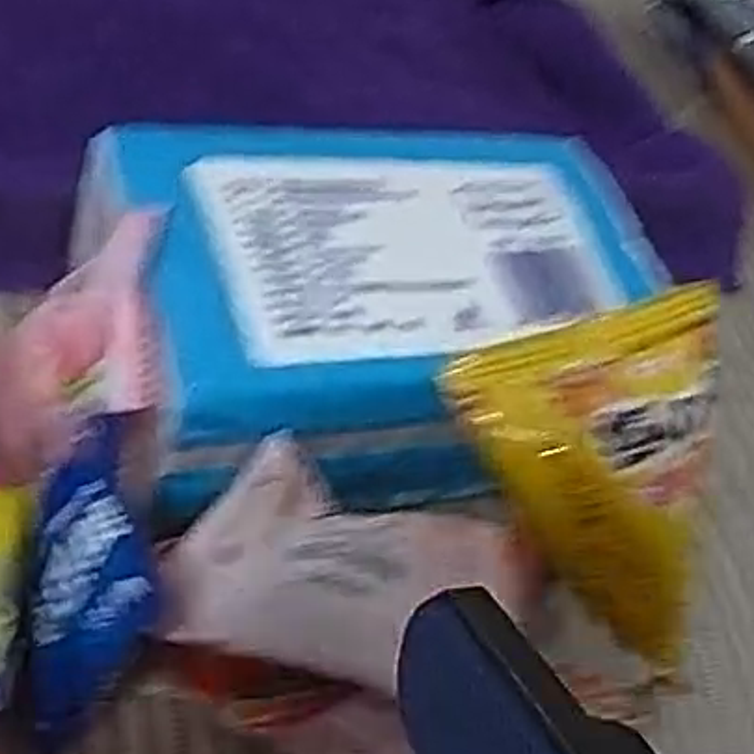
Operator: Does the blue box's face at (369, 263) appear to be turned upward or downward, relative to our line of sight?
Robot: Up
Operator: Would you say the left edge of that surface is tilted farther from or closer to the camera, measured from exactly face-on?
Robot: Closer
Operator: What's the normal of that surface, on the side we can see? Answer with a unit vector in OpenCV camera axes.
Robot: [0.37, -0.59, -0.72]
